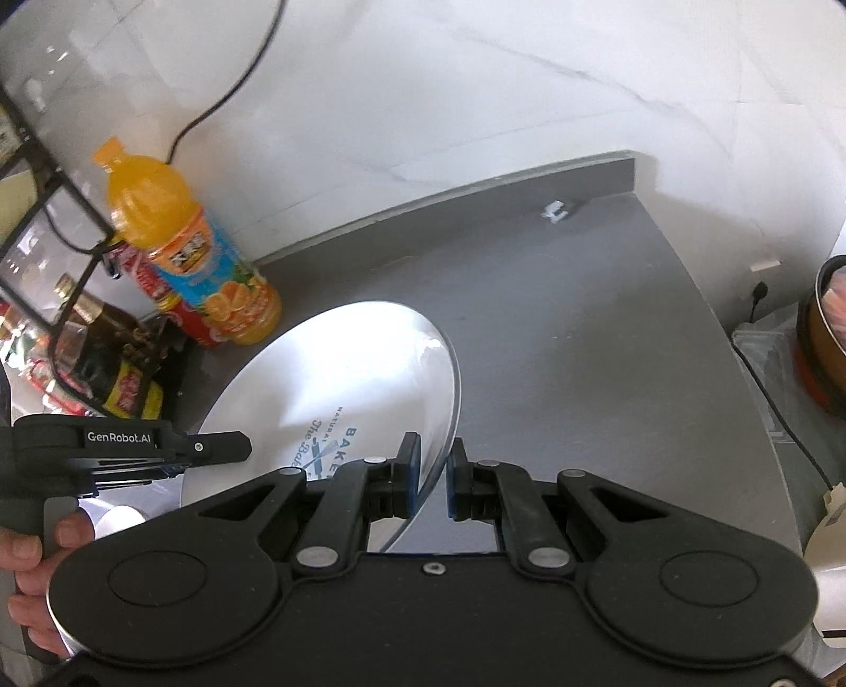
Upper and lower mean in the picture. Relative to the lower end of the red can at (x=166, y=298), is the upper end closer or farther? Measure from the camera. closer
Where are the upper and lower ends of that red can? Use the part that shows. (x=118, y=245) and (x=218, y=349)
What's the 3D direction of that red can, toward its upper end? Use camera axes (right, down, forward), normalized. x=-0.40, y=-0.62, z=-0.68
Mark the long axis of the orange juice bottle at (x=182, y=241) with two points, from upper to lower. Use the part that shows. (x=102, y=146) and (x=270, y=332)
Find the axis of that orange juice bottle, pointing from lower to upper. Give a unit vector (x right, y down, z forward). x=-0.38, y=-0.57, z=-0.73
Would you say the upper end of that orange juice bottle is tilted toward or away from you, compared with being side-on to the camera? toward me
